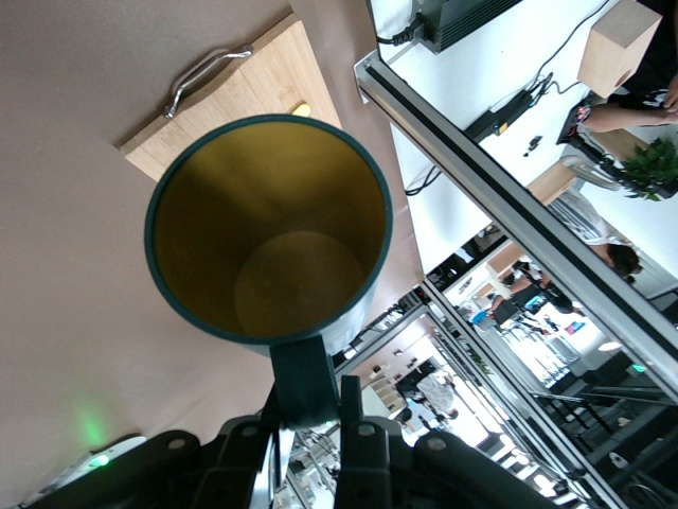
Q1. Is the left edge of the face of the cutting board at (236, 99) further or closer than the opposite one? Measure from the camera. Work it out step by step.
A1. Normal (right, down, forward): (0.58, 0.72, -0.38)
Result: Closer.

